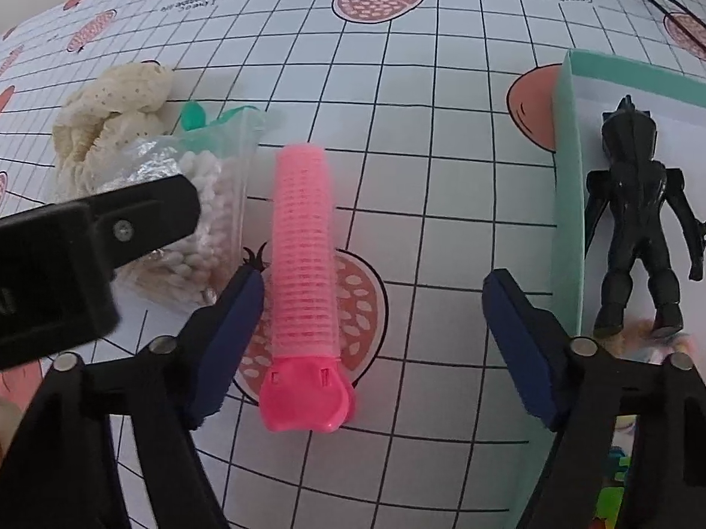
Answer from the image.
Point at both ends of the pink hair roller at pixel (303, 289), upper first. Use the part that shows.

(303, 144) and (310, 433)

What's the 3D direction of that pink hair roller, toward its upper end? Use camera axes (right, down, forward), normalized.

(-0.07, -0.94, 0.34)

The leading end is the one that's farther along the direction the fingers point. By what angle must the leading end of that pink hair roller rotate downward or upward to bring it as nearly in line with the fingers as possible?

Turn it downward by 41 degrees.

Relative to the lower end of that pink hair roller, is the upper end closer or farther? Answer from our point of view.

Farther.

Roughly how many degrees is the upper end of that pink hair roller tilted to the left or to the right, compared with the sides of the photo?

To the left by 1 degree.

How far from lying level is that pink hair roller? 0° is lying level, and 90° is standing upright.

3 degrees.

